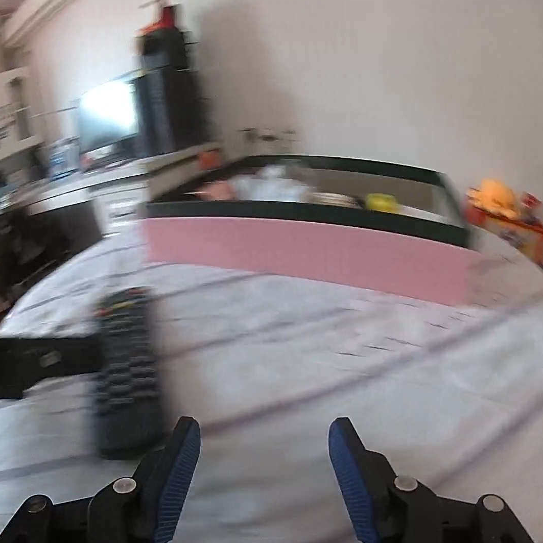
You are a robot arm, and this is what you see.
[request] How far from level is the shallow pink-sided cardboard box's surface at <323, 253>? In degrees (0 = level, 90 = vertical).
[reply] 89 degrees
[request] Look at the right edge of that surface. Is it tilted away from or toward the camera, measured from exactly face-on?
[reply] toward
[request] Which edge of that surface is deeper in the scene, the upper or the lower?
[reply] lower
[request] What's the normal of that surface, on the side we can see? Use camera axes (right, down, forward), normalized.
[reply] x=-0.35, y=0.44, z=-0.83
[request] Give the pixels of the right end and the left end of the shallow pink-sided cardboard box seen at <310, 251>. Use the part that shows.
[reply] <475, 282> and <140, 240>
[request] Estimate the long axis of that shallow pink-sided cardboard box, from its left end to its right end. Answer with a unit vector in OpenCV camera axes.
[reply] x=0.93, y=0.12, z=-0.34
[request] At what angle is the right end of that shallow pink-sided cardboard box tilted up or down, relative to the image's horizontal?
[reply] 7 degrees down
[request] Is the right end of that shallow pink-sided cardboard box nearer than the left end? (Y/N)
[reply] Y
